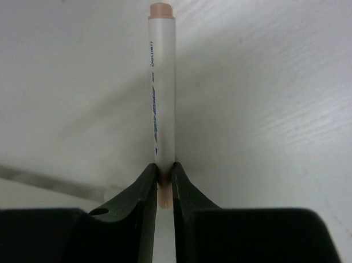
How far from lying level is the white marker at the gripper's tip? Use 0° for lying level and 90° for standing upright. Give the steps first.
Ends: lower <165, 208>; upper <161, 3>
Axis, upper to lower (right, down, forward): [0.00, 0.93, 0.36]
Up: [-0.15, 0.40, -0.90]
Result: 2 deg
